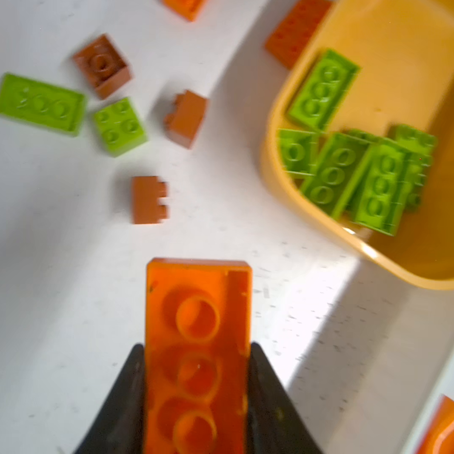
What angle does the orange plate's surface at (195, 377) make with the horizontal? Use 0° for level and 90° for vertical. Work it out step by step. Normal (right, down, forward): x=0.05, y=0.02, z=-1.00
Up: x=0.15, y=0.00, z=-0.99
Result: 6 deg
